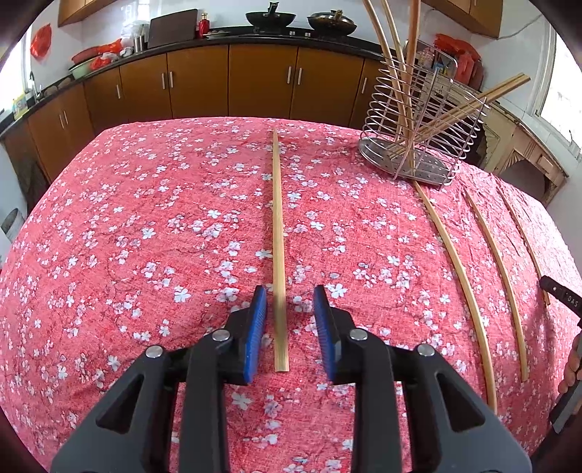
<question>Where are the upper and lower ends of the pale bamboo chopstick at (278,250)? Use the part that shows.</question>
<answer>(276,128) and (282,371)</answer>
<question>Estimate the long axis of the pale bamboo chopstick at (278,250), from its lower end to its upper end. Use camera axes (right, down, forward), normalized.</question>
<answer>[-0.05, -0.78, 0.62]</answer>
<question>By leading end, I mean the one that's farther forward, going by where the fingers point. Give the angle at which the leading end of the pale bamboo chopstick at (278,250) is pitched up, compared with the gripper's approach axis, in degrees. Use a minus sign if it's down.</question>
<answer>36</answer>
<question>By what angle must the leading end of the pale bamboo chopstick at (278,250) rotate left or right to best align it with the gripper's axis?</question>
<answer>Turn it 4° right</answer>
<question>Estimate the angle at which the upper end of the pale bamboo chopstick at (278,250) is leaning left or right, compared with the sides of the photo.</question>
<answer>2° left</answer>
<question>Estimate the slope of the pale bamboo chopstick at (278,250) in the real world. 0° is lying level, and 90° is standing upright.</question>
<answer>0°</answer>
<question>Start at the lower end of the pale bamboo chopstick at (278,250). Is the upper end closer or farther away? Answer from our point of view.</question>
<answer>Farther away</answer>
